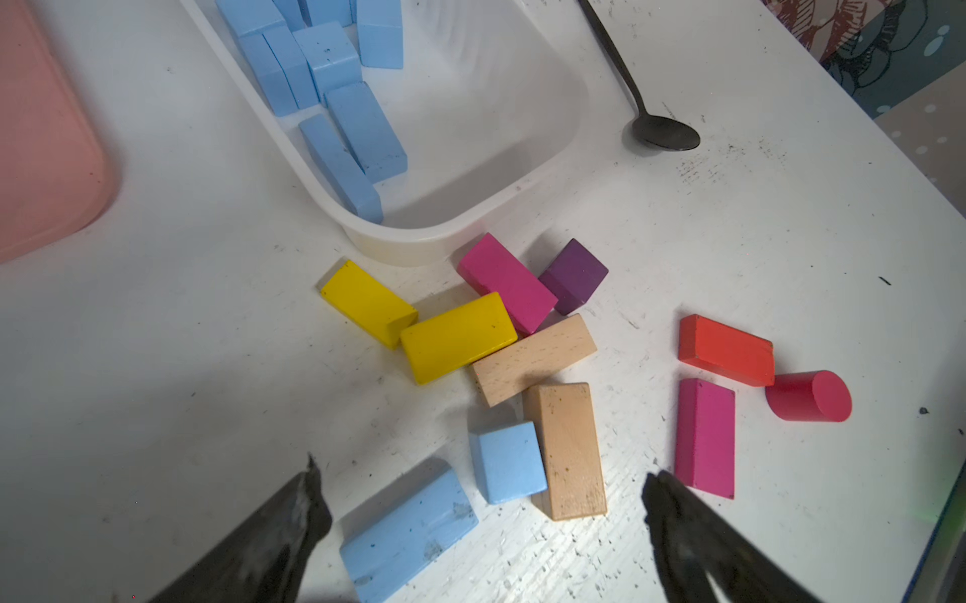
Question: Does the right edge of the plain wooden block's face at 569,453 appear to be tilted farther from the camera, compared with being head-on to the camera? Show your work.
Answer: Normal (right, down, forward): x=0.20, y=-0.28, z=-0.94
Result: Yes.

